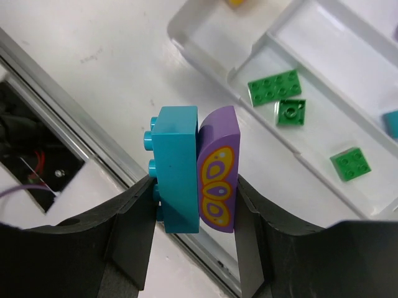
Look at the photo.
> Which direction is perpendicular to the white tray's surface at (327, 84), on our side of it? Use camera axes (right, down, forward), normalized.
x=-0.20, y=0.03, z=-0.98
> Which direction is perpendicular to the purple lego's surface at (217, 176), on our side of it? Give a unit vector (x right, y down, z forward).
x=-0.05, y=0.52, z=-0.86
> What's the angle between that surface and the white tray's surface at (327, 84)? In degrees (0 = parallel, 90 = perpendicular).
30 degrees.
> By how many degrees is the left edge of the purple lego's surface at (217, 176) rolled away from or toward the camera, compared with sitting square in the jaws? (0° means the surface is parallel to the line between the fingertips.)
Away by 1 degree.
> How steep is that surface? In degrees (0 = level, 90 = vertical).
30 degrees.
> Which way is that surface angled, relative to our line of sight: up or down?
Down.
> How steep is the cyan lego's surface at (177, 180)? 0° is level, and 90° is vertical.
30 degrees.
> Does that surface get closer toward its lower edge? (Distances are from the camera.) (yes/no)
No.
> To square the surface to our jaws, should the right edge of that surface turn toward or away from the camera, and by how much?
Turn it away from the camera by 4 degrees.
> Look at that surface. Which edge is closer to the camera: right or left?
Right.
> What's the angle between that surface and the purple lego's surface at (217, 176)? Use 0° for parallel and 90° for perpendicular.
3 degrees.
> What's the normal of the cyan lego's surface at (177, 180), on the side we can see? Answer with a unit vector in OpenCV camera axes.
x=-0.10, y=0.53, z=-0.84
